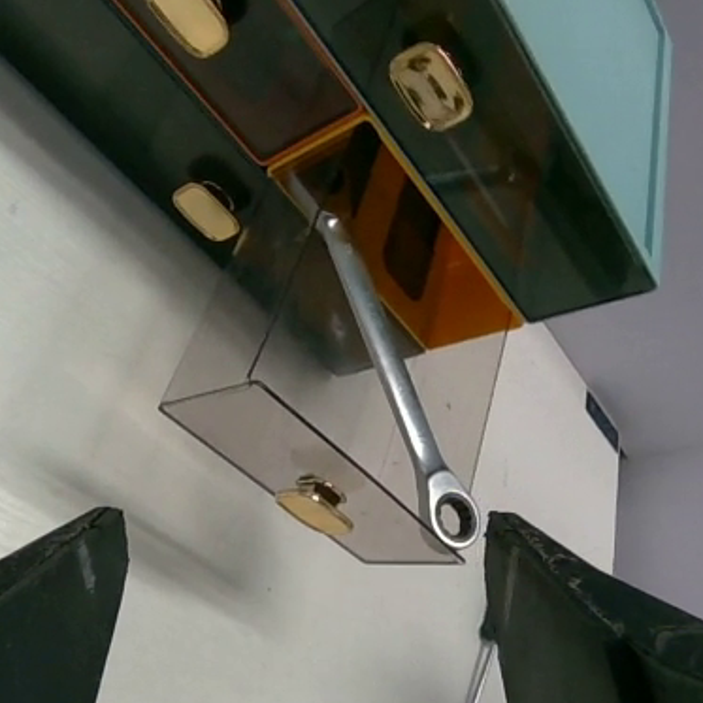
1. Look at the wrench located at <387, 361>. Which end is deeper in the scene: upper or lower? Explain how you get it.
Ends: upper <307, 168>; lower <463, 548>
Axis, lower to upper (right, down, forward): [-0.37, -0.90, 0.25]
Result: the upper end
